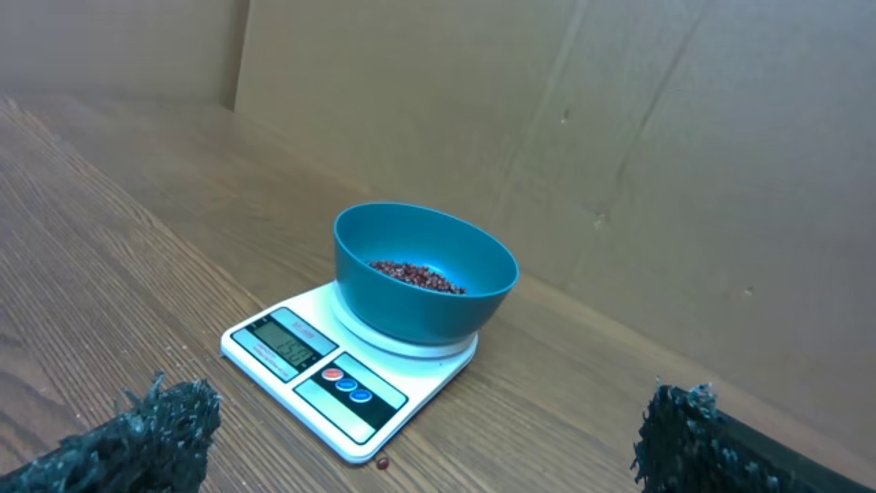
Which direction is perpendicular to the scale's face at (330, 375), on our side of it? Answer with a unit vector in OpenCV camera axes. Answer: x=0.23, y=-0.84, z=-0.49
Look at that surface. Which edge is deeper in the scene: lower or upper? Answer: Upper.
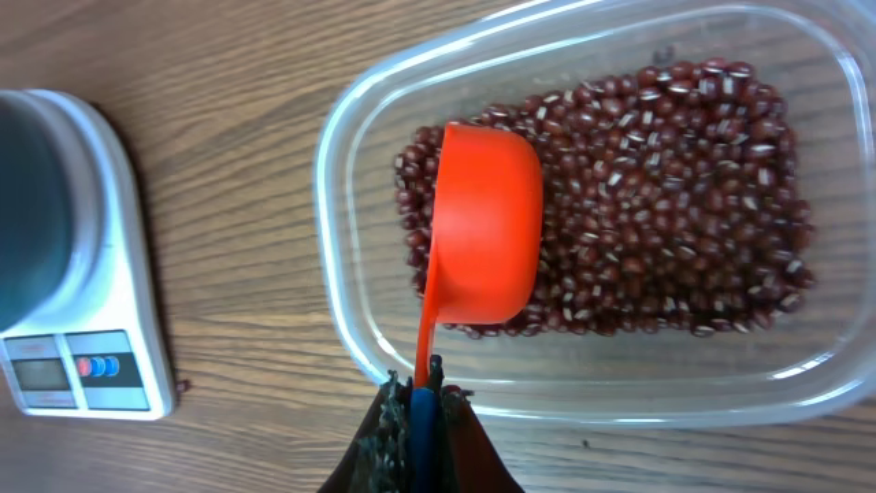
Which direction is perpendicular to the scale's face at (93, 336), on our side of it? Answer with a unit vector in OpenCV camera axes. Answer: x=-0.34, y=0.16, z=-0.93
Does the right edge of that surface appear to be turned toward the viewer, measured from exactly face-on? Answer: Yes.
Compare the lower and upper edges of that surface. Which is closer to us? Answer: Upper.
